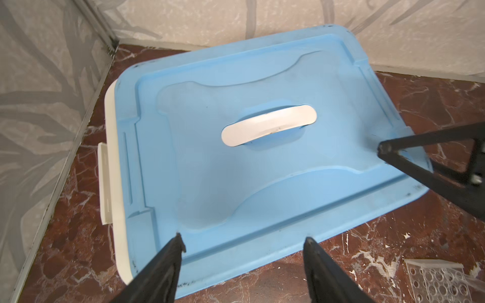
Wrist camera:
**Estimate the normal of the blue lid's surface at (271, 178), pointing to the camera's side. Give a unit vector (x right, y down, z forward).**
[0.02, -0.32, -0.95]

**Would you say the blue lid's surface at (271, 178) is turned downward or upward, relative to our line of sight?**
Up.

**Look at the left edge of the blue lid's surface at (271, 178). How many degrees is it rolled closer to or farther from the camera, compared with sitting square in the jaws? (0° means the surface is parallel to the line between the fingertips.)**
Closer by 1 degree.

